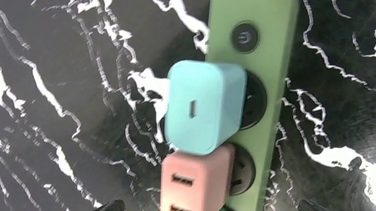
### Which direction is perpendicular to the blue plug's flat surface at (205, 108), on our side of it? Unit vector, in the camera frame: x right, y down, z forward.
(-0.40, 0.12, -0.91)

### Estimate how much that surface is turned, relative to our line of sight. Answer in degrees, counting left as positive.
21

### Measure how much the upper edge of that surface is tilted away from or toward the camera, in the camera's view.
8° toward

